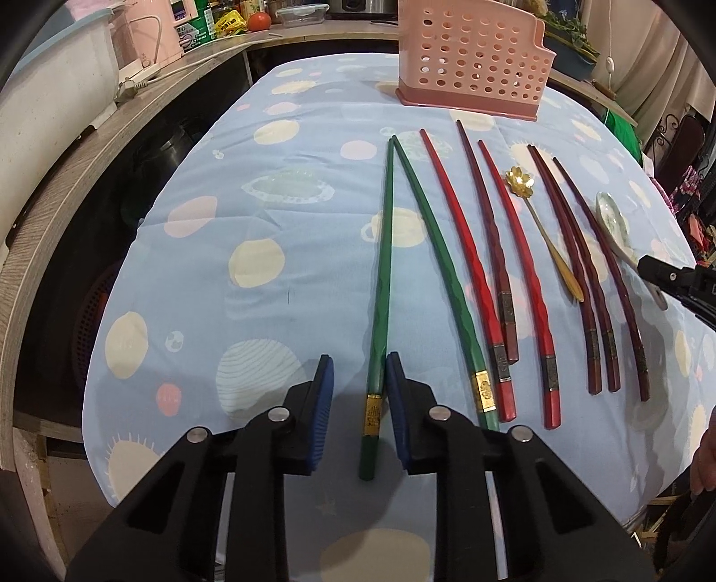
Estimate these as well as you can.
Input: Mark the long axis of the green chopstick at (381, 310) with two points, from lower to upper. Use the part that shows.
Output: (365, 481) and (390, 138)
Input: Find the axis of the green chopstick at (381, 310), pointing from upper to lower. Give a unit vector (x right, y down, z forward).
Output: x=-0.10, y=0.88, z=-0.46
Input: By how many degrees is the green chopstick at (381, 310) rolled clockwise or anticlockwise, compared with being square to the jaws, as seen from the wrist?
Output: 8° clockwise
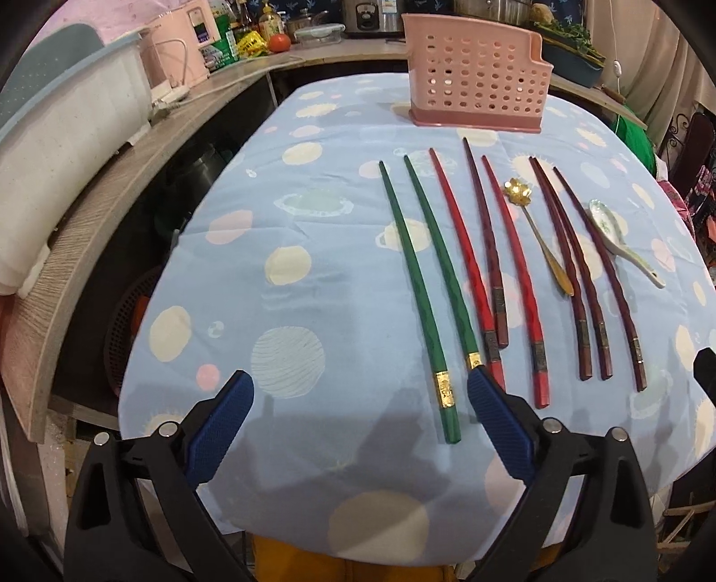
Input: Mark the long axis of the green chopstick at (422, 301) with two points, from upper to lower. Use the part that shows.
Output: (379, 161) and (454, 443)
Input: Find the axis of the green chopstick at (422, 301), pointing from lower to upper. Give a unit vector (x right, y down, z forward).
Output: x=-0.12, y=-0.85, z=0.52
